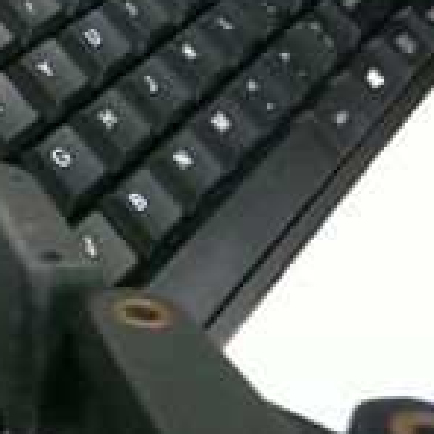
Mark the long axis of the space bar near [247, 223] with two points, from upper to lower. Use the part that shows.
[331, 130] and [170, 309]
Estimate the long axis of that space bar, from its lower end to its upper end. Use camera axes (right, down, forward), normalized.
(0.47, -0.56, 0.69)
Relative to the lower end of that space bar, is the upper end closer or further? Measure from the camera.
further
